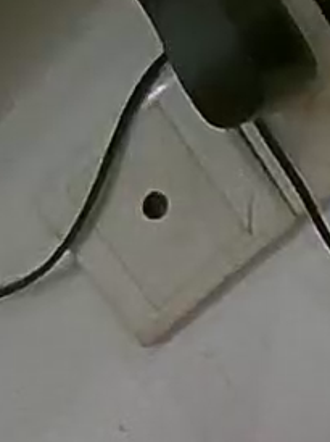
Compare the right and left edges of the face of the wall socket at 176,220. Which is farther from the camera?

left

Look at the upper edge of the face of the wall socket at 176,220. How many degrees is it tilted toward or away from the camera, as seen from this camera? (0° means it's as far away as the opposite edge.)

16 degrees toward

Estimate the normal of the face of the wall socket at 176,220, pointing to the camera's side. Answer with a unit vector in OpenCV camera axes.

[-0.39, 0.25, -0.88]

